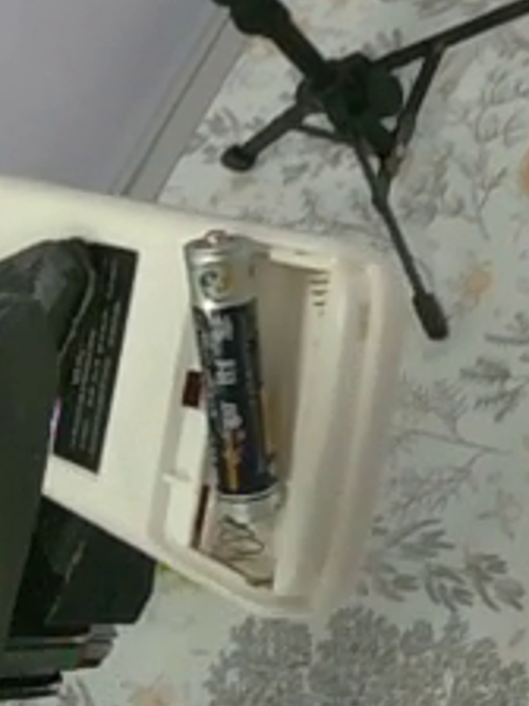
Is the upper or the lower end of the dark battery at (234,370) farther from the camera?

lower

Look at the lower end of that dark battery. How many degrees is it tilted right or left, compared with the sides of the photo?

right by 6°

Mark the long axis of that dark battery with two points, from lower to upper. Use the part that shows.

(248,514) and (220,230)

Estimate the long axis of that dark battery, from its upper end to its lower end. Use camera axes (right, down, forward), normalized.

(0.10, 0.97, 0.24)

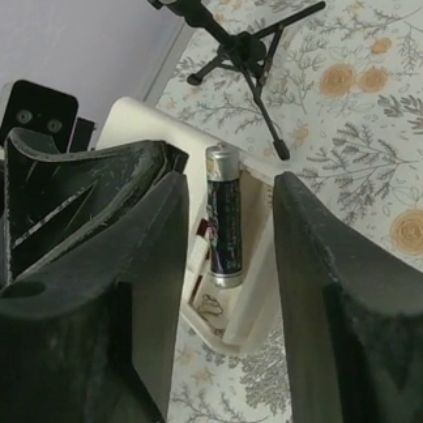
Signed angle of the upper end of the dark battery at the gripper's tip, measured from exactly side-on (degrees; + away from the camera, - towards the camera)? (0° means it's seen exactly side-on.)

-5

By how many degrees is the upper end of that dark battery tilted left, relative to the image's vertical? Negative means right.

1

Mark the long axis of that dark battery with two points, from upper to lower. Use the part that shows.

(223,142) and (225,287)

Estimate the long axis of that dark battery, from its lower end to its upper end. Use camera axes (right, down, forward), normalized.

(-0.02, -1.00, -0.08)

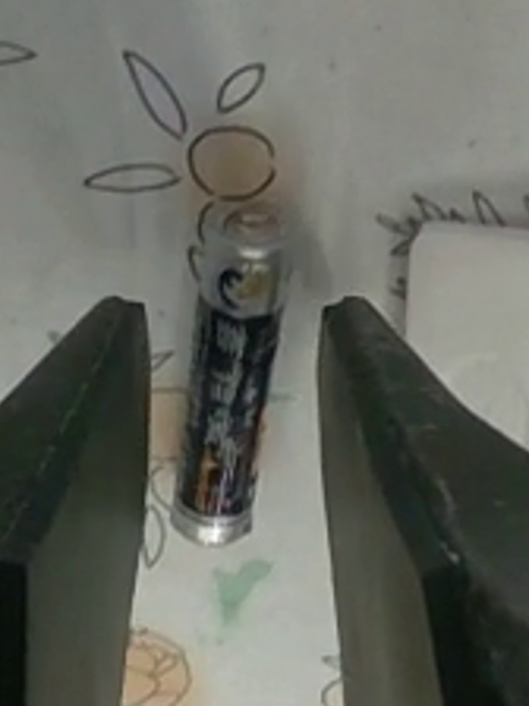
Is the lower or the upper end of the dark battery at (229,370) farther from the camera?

lower

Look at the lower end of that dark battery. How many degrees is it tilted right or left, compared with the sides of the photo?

left by 7°

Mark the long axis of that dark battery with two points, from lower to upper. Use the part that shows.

(208,544) and (249,202)

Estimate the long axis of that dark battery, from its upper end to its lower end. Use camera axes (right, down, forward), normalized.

(-0.12, 0.90, 0.42)

